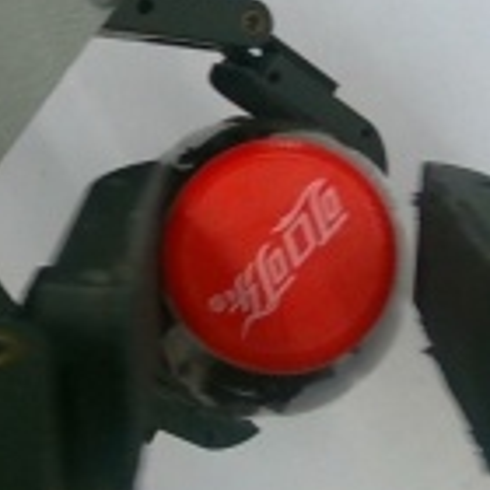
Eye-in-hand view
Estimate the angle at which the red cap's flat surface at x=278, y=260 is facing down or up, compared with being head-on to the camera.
4 deg down
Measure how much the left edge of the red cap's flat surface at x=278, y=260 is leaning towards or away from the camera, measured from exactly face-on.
6 deg towards
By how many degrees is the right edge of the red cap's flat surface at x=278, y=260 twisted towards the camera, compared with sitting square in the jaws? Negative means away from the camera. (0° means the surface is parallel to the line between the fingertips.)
-1
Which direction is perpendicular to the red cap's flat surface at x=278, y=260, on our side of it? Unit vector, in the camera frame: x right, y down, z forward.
[0.06, 0.05, -1.00]
